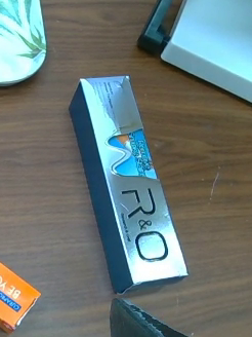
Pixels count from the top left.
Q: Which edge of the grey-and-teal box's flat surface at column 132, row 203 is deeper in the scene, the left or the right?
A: right
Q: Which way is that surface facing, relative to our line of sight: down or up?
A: up
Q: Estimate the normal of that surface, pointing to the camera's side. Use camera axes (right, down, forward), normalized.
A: [0.35, -0.46, -0.81]
